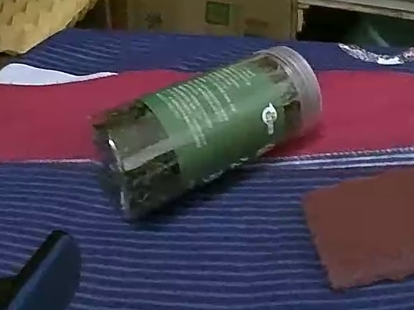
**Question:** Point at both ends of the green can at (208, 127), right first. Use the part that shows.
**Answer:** (315, 75) and (102, 178)

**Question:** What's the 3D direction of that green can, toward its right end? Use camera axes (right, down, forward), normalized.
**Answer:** [0.81, -0.42, 0.42]

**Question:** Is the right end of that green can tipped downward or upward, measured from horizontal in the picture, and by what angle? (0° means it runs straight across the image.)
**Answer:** Upward by 26°.

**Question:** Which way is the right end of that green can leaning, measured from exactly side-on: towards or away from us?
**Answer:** Away from us.

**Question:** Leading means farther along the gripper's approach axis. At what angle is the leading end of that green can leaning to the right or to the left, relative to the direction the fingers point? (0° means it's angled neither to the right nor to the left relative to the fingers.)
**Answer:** To the right by 51°.

